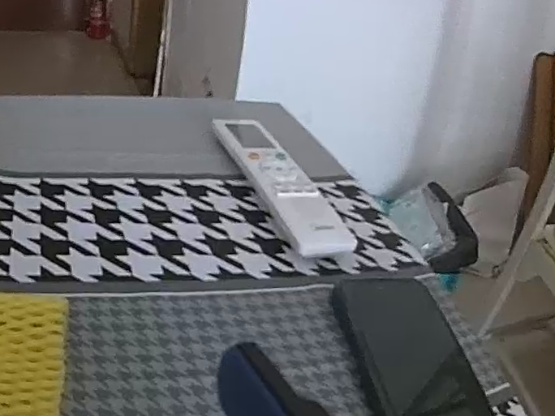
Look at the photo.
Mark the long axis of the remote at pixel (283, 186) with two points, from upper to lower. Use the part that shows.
(221, 111) and (339, 265)
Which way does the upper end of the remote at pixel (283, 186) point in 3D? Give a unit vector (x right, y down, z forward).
(-0.41, -0.56, 0.72)
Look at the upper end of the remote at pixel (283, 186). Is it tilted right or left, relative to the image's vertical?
left
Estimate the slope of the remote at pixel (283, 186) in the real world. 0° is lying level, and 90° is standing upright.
0 deg
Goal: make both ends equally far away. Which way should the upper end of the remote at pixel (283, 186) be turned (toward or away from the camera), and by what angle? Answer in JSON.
{"turn": "toward", "degrees": 50}
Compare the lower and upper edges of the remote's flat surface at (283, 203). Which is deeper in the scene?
the upper edge
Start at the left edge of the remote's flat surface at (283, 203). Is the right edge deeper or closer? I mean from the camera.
deeper
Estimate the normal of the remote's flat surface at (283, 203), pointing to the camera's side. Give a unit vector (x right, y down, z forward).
(0.24, -0.83, -0.50)
